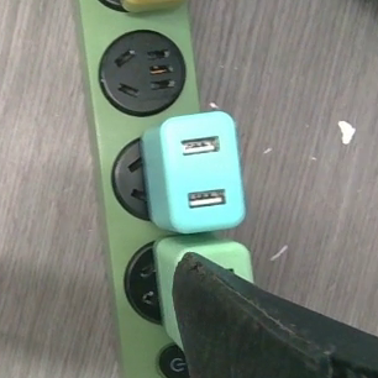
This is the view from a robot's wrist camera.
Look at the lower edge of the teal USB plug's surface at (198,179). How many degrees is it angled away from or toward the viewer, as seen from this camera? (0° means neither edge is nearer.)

0°

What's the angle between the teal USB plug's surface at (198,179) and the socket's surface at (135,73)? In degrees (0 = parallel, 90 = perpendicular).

4°

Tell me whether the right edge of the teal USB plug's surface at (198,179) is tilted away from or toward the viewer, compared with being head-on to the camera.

Away

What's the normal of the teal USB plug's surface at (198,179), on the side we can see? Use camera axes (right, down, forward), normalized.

[0.17, 0.02, -0.99]

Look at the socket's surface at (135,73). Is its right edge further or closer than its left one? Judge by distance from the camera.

Further

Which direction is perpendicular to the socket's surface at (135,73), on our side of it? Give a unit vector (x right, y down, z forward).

[0.24, -0.01, -0.97]

